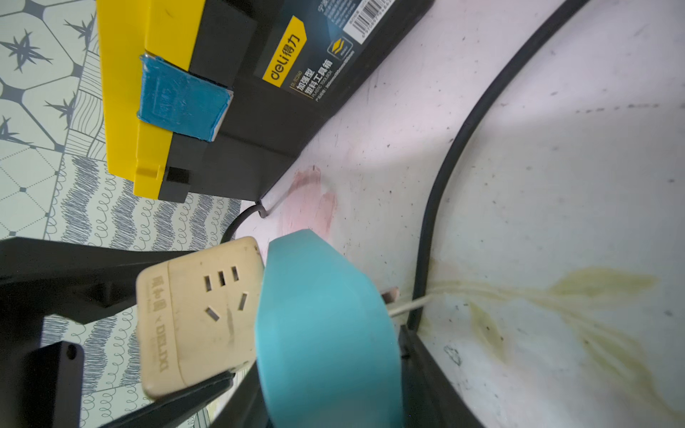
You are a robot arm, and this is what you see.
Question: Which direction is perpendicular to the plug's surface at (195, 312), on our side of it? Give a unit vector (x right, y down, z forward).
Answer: x=0.20, y=-0.52, z=-0.83

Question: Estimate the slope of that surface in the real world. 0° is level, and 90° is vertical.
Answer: 64 degrees.

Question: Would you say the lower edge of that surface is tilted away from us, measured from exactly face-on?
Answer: No.

